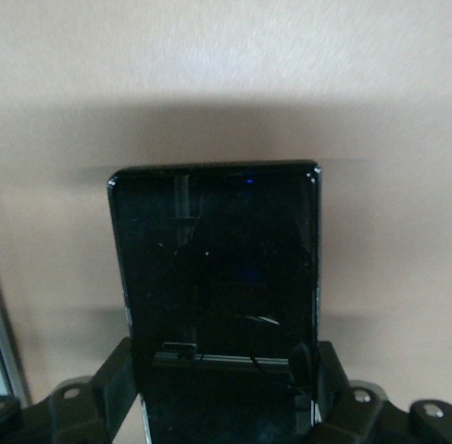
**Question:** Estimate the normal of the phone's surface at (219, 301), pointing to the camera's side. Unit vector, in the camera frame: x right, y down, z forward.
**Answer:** x=-0.15, y=0.27, z=-0.95

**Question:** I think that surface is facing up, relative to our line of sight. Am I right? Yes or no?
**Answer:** no

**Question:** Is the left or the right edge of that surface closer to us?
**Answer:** the right edge

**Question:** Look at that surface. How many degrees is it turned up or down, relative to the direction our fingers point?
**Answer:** 9° down

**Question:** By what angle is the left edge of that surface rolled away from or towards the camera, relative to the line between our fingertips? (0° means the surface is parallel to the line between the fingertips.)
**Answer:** 5° away from the camera

